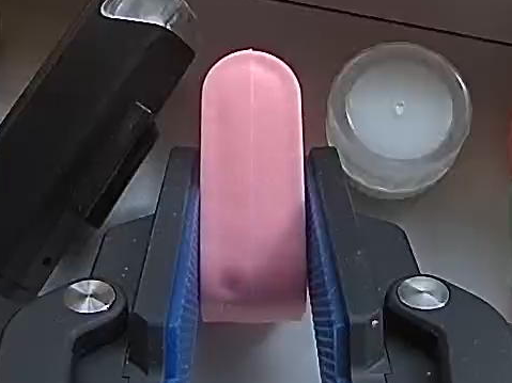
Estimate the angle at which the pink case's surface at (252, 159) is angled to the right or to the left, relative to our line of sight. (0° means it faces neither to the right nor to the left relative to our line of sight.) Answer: left by 2°
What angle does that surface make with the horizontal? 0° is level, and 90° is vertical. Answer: 8°
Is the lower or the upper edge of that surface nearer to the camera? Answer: lower
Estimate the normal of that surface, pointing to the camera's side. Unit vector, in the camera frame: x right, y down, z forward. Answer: x=-0.02, y=-0.18, z=-0.98
